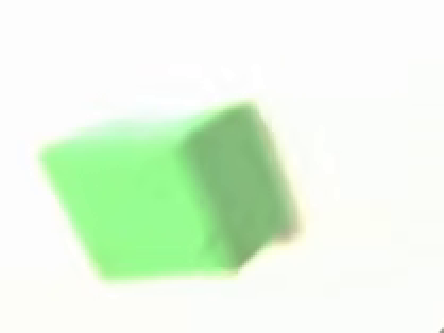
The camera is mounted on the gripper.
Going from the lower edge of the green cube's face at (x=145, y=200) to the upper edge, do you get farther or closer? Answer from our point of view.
closer
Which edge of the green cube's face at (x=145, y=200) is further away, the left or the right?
left
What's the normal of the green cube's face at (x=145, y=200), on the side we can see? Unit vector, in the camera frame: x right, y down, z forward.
x=-0.41, y=0.31, z=-0.86
